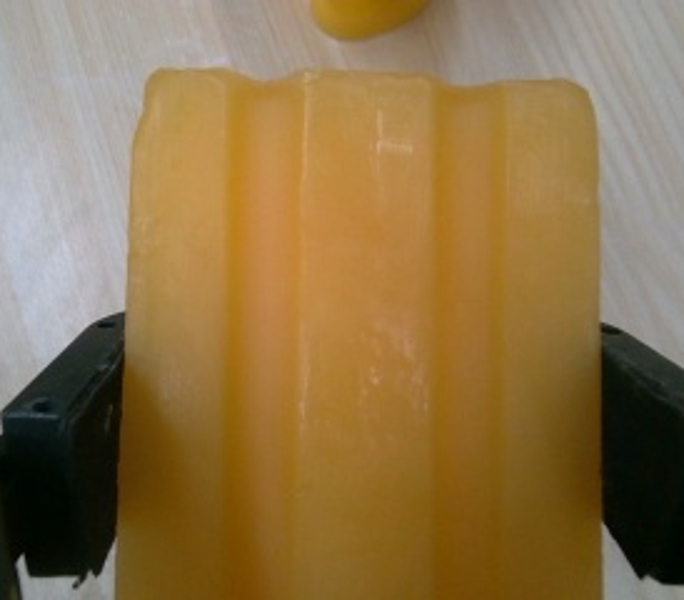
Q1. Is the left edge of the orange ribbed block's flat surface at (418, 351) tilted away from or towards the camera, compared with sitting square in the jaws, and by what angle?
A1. towards by 3°

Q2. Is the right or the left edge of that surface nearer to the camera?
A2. left

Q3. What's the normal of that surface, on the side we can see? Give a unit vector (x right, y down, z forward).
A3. x=0.14, y=-0.03, z=-0.99

